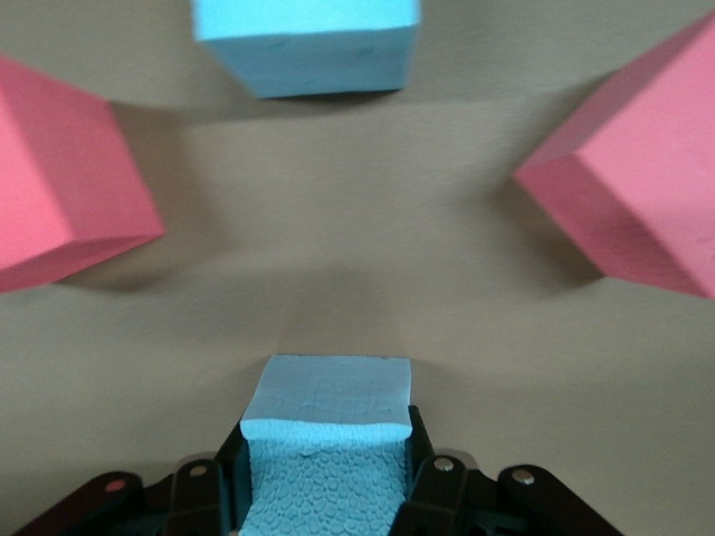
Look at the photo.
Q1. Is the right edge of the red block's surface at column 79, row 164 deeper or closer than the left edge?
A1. deeper

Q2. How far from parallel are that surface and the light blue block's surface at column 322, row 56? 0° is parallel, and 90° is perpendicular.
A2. 70 degrees

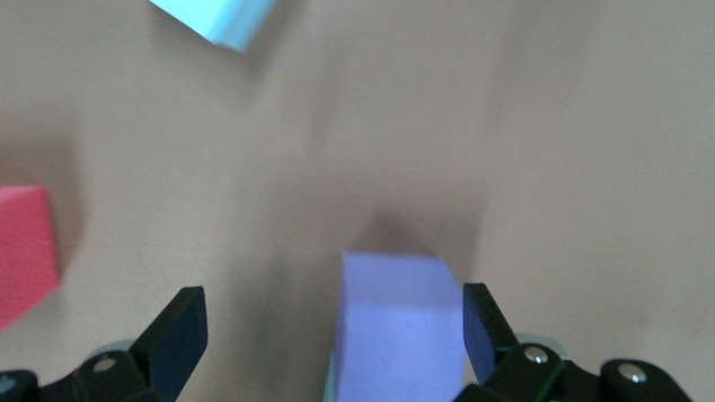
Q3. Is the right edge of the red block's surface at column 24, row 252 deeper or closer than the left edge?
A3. deeper

